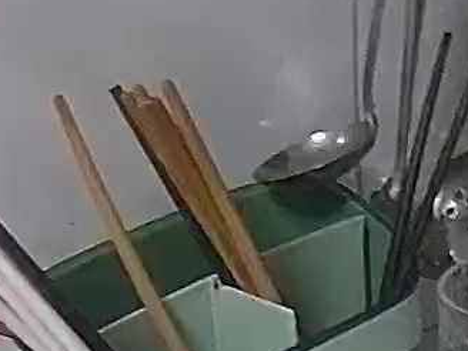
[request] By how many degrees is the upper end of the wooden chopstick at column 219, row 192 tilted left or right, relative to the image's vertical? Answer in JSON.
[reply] {"direction": "left", "degrees": 26}
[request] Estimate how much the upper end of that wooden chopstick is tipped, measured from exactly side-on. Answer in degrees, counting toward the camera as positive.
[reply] 22
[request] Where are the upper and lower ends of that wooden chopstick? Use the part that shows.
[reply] column 165, row 80 and column 275, row 305
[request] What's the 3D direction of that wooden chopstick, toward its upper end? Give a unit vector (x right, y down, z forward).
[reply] [-0.41, -0.84, -0.36]
